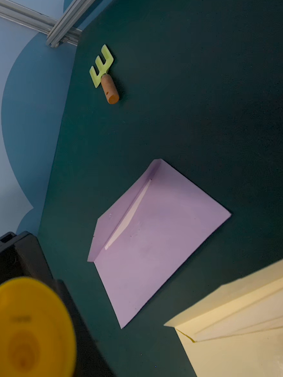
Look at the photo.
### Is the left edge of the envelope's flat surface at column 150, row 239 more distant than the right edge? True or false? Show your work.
Normal (right, down, forward): [-0.69, -0.18, -0.70]
Result: true

